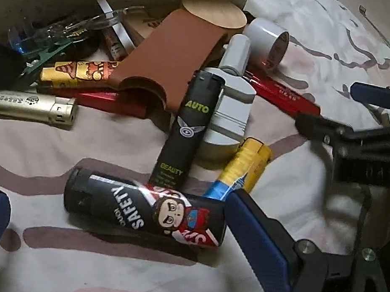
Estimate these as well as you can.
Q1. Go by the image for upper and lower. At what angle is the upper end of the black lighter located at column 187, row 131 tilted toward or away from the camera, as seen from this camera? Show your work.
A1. Ends: upper column 211, row 72; lower column 161, row 189
Axis, lower to upper (right, down, forward): [0.38, -0.90, 0.22]
Result: Away by 16 degrees.

